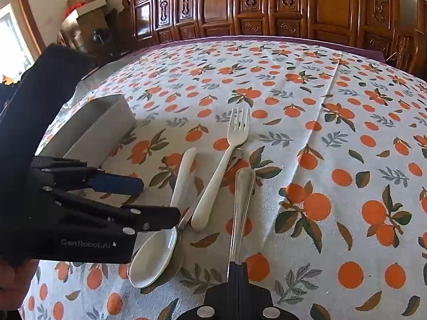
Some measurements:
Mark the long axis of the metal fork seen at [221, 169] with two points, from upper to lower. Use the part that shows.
[248, 109] and [196, 230]
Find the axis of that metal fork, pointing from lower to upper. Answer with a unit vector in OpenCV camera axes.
(0.32, -0.67, 0.67)
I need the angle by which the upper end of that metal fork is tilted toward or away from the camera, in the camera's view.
away from the camera by 45°
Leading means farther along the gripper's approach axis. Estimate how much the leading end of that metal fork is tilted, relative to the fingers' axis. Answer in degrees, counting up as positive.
44
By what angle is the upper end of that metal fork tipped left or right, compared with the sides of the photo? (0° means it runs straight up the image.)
right by 23°
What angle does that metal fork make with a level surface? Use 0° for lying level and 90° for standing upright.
3°
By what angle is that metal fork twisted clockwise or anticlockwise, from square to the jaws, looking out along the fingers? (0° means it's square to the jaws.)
clockwise by 21°
